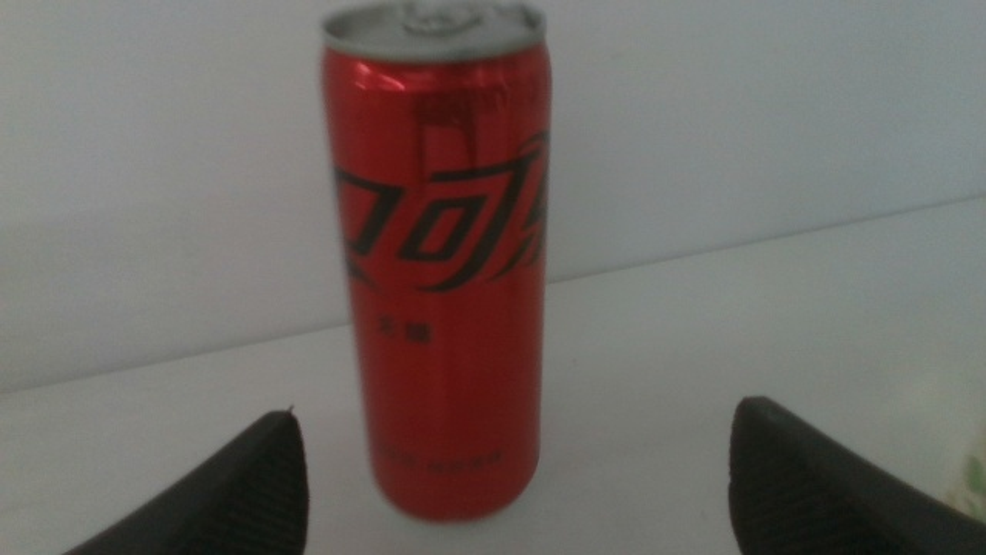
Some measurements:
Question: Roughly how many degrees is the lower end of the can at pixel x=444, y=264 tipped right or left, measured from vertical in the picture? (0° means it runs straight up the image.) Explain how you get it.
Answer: Ends: lower x=455, y=519; upper x=432, y=3
Result: 3° right

